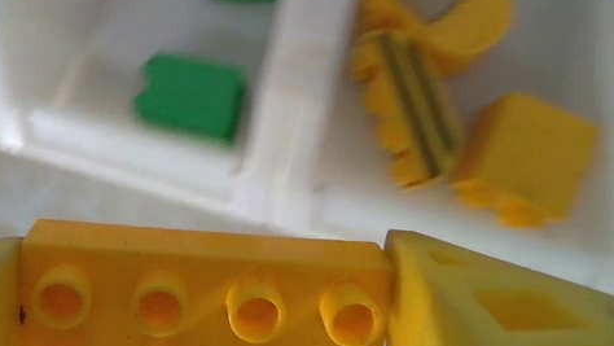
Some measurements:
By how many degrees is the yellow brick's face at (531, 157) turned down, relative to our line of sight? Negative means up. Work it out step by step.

Normal (right, down, forward): [0.04, -0.09, -1.00]
Result: -8

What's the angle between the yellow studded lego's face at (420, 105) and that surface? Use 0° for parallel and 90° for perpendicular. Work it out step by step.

Normal (right, down, forward): [-0.01, -0.07, -1.00]
Other normal: [0.04, -0.09, -1.00]
Result: 3 deg

